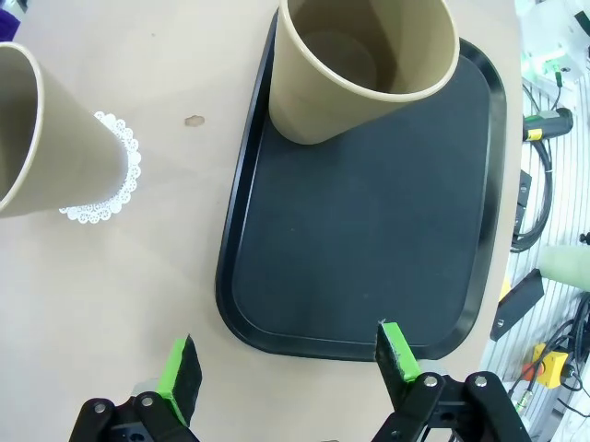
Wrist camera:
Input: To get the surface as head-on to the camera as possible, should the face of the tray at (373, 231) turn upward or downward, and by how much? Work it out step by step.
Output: Normal (right, down, forward): (0.18, 0.03, -0.98)
Result: Turn it up by 4 deg.
